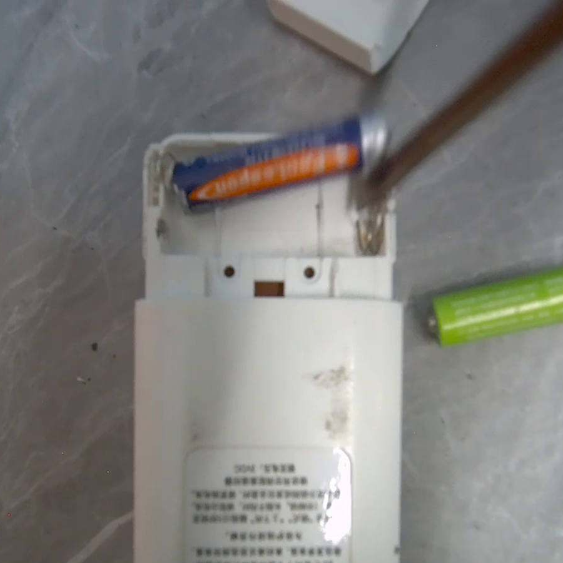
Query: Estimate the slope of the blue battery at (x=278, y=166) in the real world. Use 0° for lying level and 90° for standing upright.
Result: 8°
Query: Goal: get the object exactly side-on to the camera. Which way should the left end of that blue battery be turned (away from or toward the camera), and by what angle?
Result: turn it toward the camera by 2°
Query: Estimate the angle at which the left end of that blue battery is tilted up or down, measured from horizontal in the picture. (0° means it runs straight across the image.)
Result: down by 13°
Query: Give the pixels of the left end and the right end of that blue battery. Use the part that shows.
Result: (x=174, y=190) and (x=387, y=140)
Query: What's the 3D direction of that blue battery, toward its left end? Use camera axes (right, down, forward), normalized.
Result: x=-0.98, y=0.18, z=0.07
